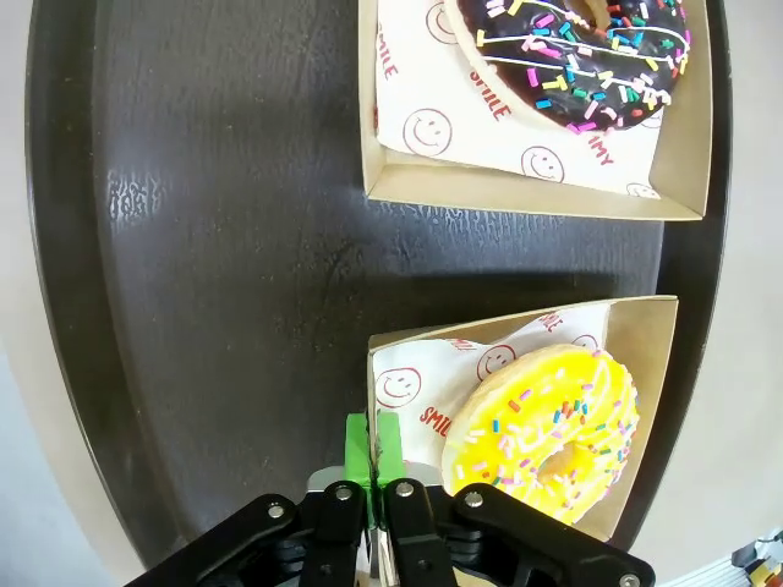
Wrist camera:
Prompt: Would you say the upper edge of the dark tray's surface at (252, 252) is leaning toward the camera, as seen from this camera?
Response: Yes.

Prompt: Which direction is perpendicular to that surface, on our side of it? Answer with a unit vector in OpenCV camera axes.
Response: x=0.08, y=0.29, z=-0.95

